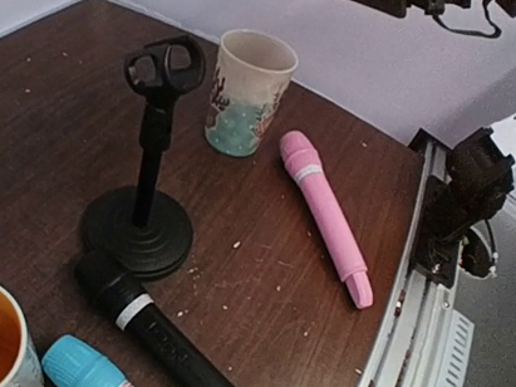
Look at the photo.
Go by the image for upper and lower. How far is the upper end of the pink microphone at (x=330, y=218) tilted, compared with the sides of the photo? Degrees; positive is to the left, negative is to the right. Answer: 25
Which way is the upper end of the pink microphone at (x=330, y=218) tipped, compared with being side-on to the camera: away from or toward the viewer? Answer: Away.
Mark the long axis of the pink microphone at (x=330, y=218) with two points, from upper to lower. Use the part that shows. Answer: (x=287, y=133) and (x=367, y=306)
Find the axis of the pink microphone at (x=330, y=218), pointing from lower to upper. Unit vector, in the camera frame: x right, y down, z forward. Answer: x=-0.33, y=-0.80, z=0.51
